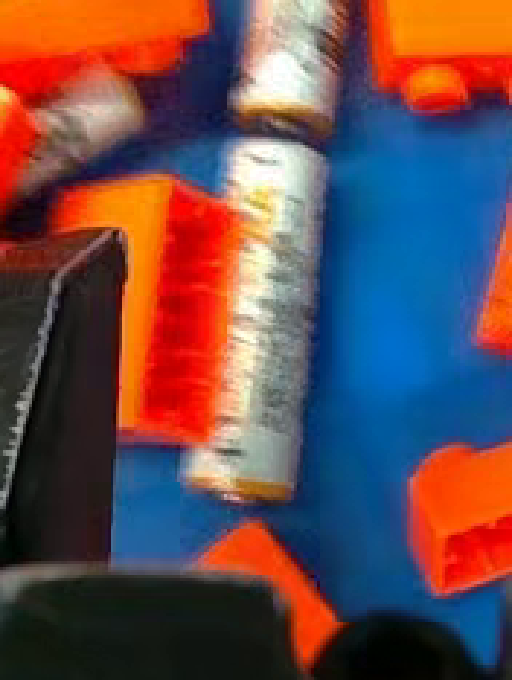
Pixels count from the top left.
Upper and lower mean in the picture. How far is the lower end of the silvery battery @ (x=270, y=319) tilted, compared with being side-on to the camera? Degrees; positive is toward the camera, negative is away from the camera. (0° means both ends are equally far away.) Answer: 16
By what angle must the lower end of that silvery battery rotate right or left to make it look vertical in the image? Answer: Turn it right by 4°.
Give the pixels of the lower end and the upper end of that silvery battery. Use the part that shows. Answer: (x=256, y=502) and (x=284, y=139)
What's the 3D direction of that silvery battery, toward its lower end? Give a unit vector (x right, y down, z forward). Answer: (-0.08, 0.97, -0.24)
